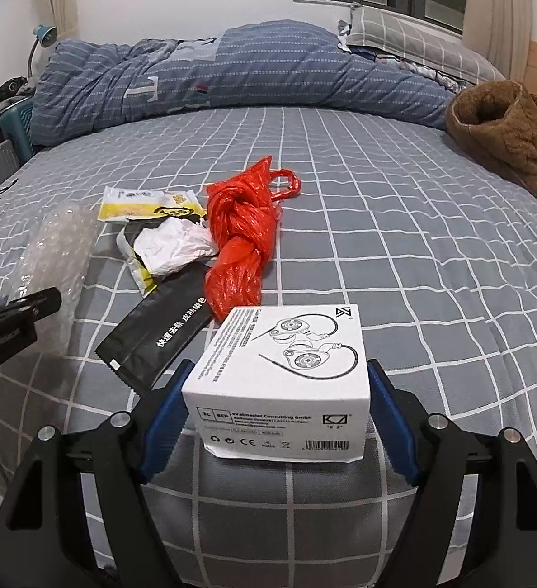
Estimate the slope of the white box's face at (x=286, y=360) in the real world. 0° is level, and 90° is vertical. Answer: 20°
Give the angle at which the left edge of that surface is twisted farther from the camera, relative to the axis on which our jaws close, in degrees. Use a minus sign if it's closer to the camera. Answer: 5
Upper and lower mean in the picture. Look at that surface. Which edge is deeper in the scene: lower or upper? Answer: upper
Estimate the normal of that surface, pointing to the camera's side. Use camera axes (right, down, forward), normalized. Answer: [-0.11, -0.87, -0.48]
